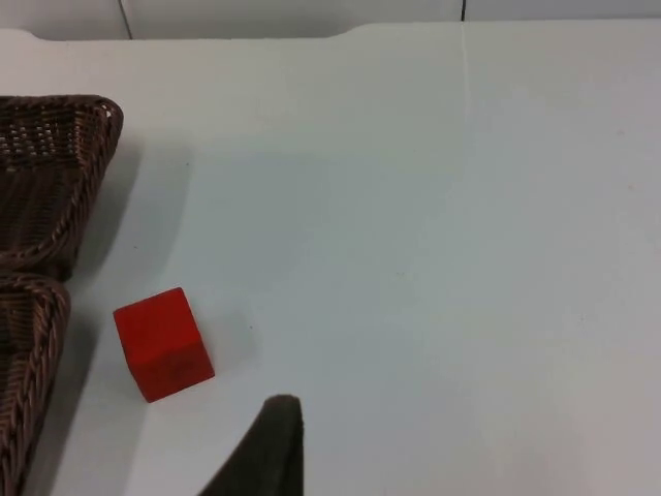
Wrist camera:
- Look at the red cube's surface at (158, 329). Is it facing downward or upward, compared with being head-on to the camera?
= Up
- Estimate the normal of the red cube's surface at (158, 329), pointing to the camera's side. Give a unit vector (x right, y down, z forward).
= [-0.04, -0.68, -0.73]
